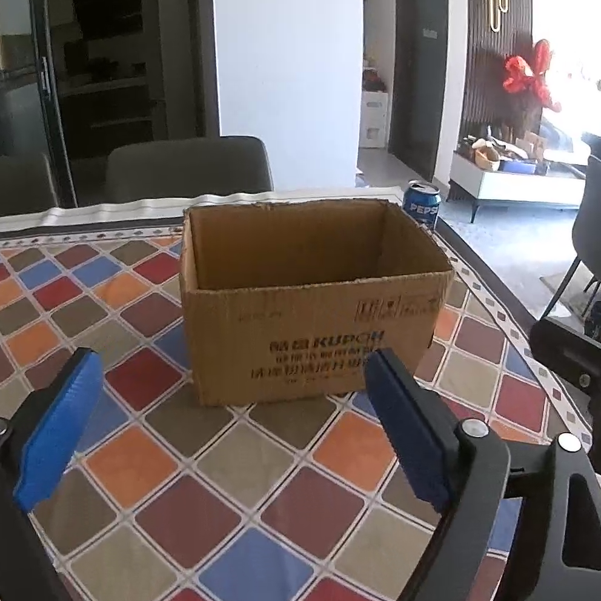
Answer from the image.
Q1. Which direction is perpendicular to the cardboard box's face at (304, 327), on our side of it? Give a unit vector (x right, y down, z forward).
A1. [0.20, 0.64, -0.74]

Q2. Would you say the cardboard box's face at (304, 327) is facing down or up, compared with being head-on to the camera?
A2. Down.

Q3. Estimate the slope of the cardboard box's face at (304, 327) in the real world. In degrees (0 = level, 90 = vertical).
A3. 89°.

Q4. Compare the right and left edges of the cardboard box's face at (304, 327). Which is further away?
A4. Right.

